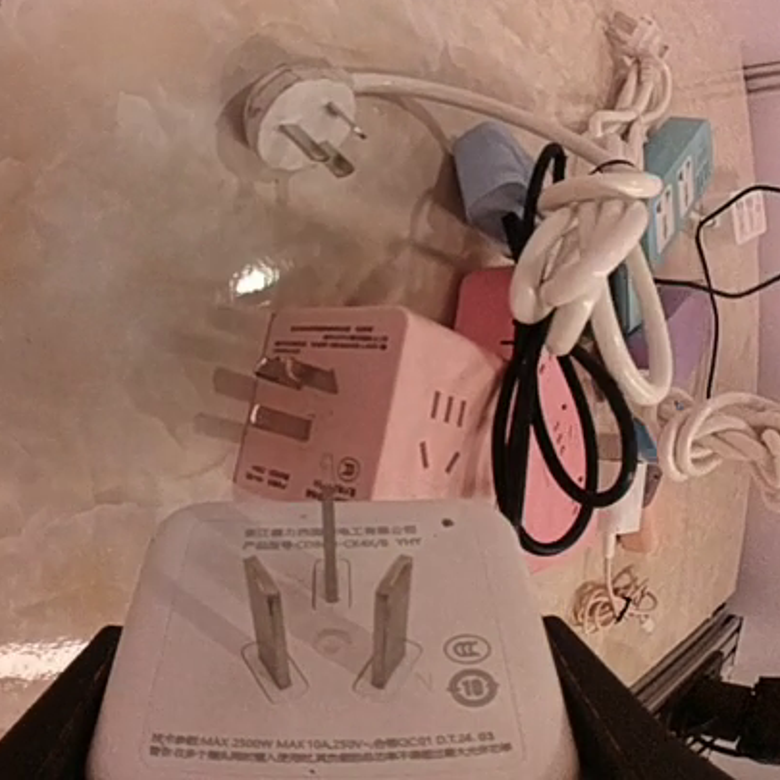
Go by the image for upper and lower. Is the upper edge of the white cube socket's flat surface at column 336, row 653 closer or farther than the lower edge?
farther
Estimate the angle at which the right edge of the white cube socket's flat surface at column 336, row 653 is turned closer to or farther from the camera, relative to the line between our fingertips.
1 degree closer
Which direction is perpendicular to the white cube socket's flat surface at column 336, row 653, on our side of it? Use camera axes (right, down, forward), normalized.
[0.02, -0.84, -0.54]
